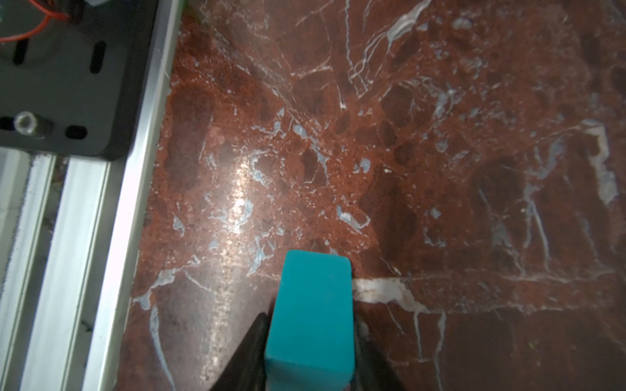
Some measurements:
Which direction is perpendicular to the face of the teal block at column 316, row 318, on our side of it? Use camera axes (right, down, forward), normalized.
[0.06, -0.75, -0.66]

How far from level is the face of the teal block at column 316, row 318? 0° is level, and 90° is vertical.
43 degrees.

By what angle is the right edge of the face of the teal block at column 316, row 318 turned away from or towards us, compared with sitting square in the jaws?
2 degrees away.

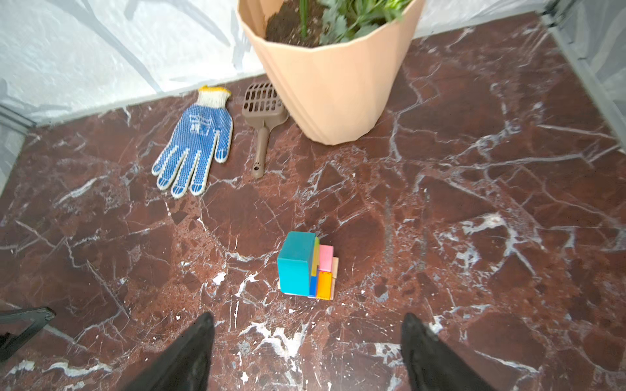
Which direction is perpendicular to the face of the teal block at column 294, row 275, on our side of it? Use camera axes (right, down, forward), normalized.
[-0.17, 0.45, -0.87]

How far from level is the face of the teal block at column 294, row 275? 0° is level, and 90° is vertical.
47 degrees.

